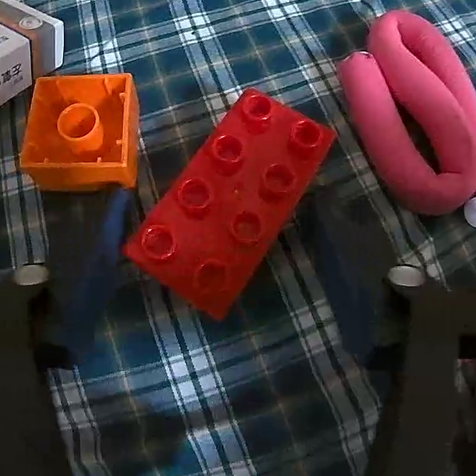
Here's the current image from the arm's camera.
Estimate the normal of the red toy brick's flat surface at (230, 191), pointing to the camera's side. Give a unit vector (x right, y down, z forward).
(0.12, -0.19, -0.97)
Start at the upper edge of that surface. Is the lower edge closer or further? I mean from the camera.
closer
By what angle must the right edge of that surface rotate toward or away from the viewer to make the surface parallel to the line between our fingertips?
turn it 3° toward the viewer
